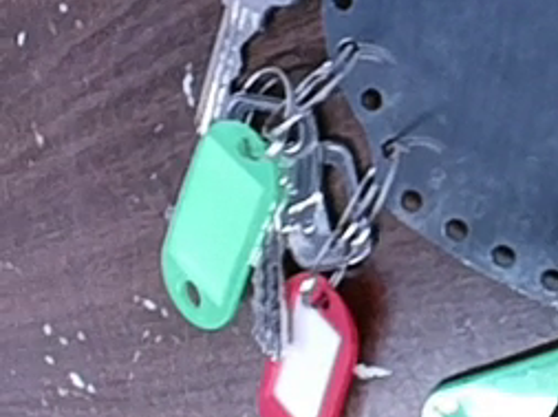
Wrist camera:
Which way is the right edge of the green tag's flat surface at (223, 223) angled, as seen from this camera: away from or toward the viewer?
Toward the viewer

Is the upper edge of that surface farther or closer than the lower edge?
Closer

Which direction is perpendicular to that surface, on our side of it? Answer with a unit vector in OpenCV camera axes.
(-0.58, 0.23, -0.78)

